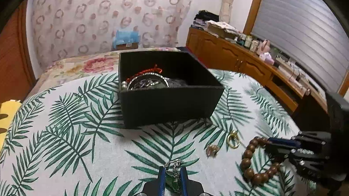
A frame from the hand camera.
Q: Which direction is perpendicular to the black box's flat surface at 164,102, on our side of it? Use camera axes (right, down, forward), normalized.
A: [0.31, 0.62, -0.72]
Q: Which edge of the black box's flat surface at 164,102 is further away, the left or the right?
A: the right edge
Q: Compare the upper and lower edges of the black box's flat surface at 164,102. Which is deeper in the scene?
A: the lower edge
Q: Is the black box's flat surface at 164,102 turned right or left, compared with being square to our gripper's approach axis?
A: right
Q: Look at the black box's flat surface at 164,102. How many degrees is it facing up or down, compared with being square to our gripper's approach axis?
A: 42° down
